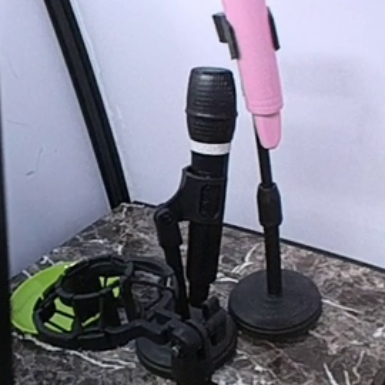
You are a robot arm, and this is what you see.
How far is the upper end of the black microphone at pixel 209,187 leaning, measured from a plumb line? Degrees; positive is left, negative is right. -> -13
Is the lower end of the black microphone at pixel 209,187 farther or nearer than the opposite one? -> Farther.
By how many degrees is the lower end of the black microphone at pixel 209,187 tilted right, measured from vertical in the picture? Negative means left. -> -4
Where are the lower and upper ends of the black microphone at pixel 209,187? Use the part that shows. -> 196,306 and 214,67
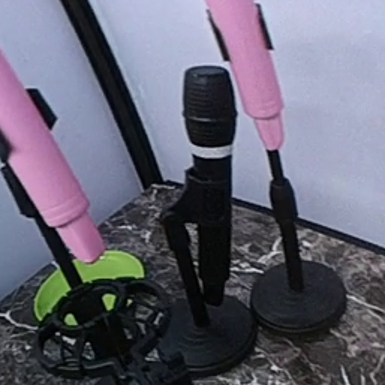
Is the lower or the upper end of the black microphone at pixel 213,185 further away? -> Lower.
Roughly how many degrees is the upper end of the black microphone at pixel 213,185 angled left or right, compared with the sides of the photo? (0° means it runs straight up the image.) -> 2 degrees left.
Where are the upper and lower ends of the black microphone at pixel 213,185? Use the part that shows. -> 205,66 and 213,304
